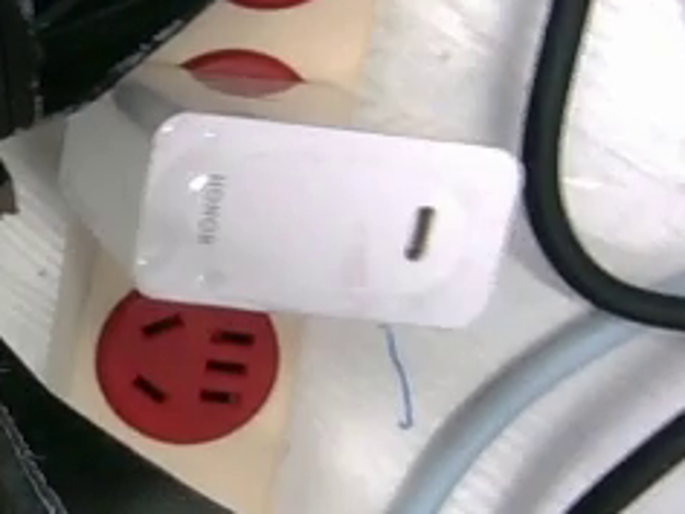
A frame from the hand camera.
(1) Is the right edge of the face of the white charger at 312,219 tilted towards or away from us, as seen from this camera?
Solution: Away
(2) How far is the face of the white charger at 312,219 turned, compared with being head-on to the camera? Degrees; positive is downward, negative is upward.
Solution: 20
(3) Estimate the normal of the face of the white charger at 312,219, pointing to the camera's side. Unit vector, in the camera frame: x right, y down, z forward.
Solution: x=0.34, y=0.35, z=-0.87
